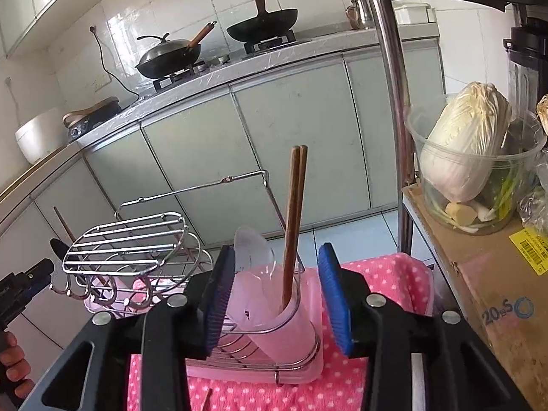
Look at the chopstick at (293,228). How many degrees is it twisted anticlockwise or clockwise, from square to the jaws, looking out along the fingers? 3 degrees clockwise.
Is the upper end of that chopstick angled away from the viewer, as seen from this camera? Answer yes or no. No.
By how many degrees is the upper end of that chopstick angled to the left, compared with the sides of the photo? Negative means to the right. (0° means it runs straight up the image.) -5
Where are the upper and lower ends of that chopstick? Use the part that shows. (299,145) and (284,310)
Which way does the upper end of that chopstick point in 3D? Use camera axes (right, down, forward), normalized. [0.05, -0.91, -0.40]
